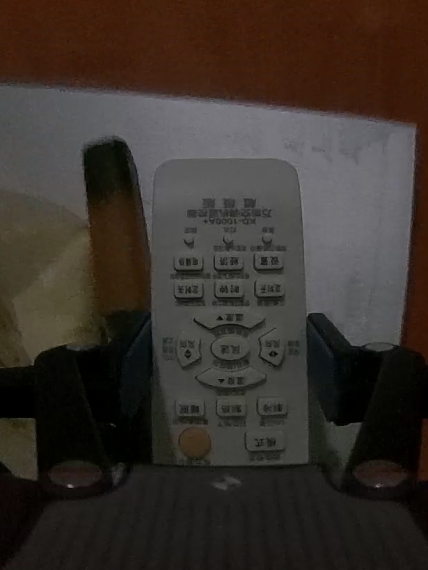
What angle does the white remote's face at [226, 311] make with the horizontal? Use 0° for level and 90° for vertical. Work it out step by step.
Normal (right, down, forward): (-0.01, -0.17, -0.99)
Up: (-0.16, -0.25, -0.96)
Result: 10°

